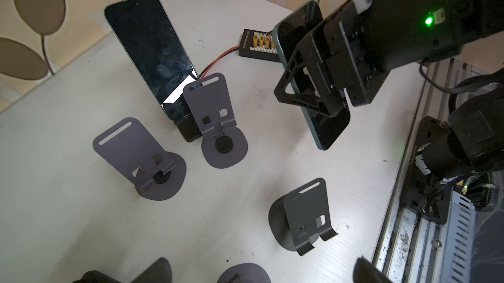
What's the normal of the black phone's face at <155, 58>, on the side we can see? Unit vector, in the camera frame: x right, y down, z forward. [0.40, 0.15, -0.90]
